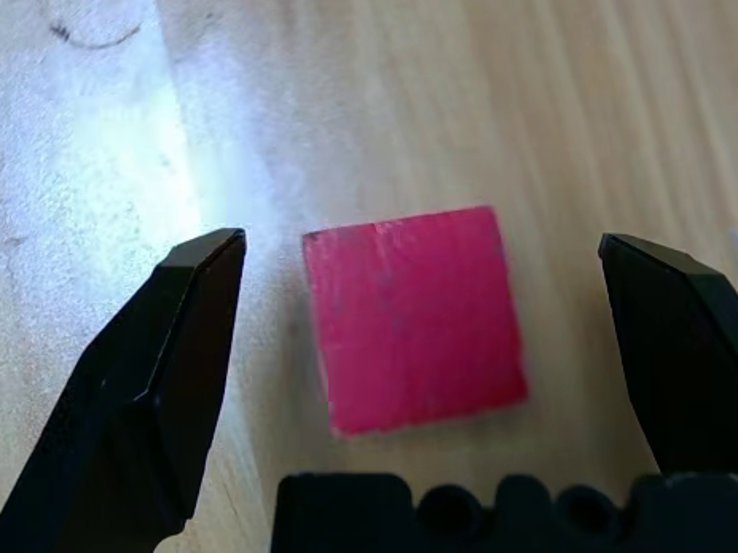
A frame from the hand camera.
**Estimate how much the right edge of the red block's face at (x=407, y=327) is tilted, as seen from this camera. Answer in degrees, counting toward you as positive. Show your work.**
Normal (right, down, forward): [0.09, -0.03, -1.00]
Result: -9

